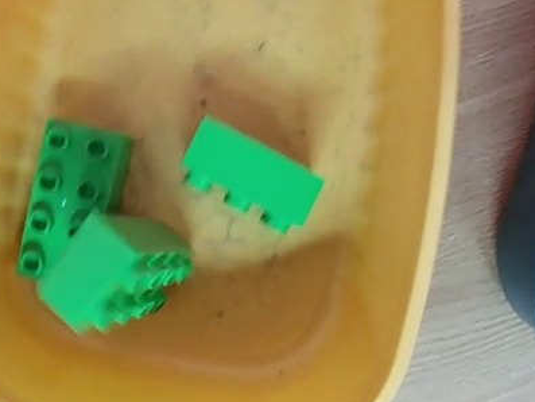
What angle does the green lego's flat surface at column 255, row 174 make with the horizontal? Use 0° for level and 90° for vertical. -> 3 degrees
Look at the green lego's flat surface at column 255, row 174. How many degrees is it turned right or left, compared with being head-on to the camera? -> 2 degrees right
